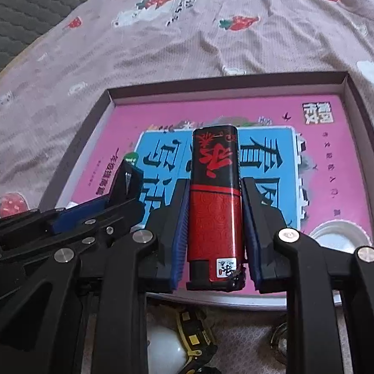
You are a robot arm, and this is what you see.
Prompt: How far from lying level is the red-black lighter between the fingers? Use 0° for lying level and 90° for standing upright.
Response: 4°

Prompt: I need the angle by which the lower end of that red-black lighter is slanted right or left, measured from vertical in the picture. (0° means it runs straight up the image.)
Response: 3° right

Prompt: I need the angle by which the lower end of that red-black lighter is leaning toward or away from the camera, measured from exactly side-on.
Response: 23° toward

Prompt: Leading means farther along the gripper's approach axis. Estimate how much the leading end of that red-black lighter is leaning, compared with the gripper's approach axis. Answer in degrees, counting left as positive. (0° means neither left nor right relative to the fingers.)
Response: 3

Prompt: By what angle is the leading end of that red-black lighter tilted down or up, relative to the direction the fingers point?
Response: 35° up

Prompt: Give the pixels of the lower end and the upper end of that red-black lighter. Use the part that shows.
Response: (x=219, y=291) and (x=212, y=125)

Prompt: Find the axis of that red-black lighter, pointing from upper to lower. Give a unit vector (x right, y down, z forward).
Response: x=-0.02, y=0.90, z=-0.43

